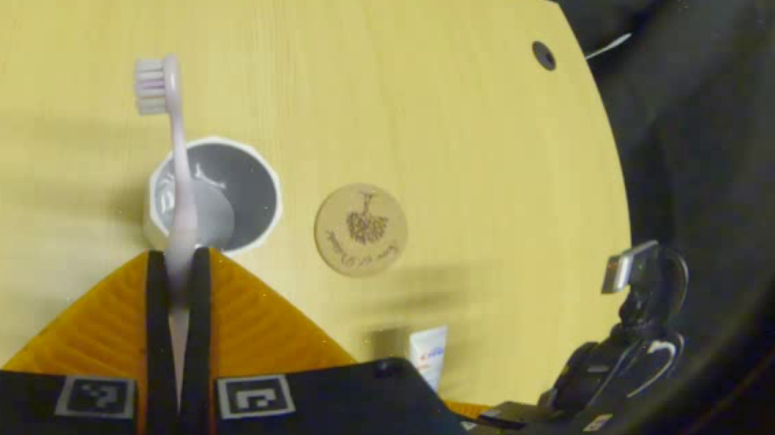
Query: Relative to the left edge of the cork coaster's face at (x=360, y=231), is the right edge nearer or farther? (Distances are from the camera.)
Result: Farther.
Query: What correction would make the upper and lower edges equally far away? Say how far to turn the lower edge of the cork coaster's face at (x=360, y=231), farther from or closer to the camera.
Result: Turn it 9 degrees farther from the camera.
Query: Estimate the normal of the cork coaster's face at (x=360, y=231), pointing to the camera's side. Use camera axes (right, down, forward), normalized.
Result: (0.60, -0.16, -0.78)
